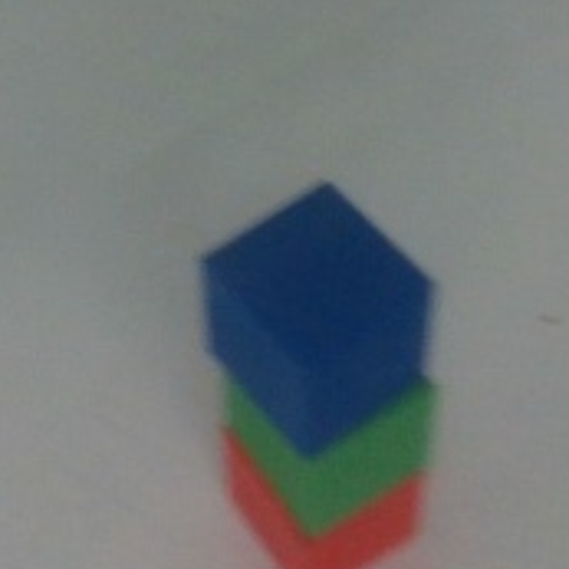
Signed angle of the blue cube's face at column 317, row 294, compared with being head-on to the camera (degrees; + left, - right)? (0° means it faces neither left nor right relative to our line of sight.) 1
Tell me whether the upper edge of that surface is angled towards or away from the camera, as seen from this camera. Away from the camera
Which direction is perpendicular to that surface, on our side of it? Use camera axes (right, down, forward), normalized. (-0.04, -0.49, -0.87)
